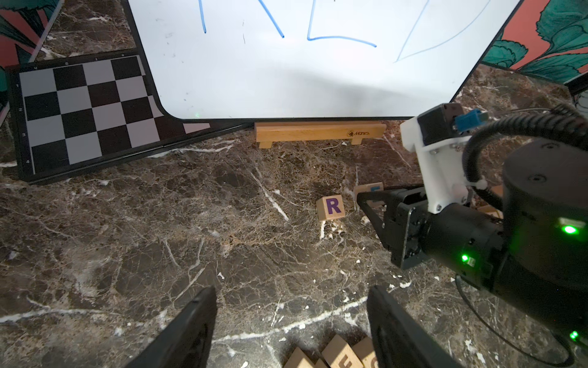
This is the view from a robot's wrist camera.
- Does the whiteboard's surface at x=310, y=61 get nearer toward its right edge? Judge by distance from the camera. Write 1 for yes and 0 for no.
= 0
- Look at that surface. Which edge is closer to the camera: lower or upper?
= The upper edge
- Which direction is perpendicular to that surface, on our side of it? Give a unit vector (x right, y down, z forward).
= x=0.23, y=0.75, z=-0.62
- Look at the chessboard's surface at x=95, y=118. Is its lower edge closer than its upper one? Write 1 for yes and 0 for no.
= 1
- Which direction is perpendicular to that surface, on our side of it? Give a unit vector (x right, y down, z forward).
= x=0.23, y=-0.26, z=-0.94
